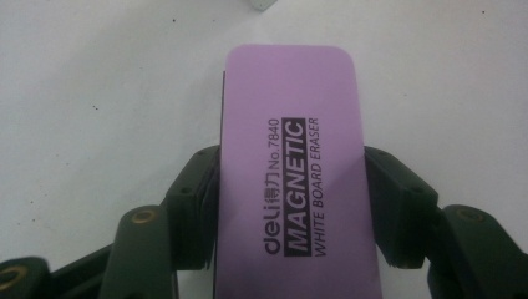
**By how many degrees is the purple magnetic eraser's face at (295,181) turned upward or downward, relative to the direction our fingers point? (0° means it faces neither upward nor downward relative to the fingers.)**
33 deg up

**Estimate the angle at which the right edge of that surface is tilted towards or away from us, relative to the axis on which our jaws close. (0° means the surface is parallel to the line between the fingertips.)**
3 deg away

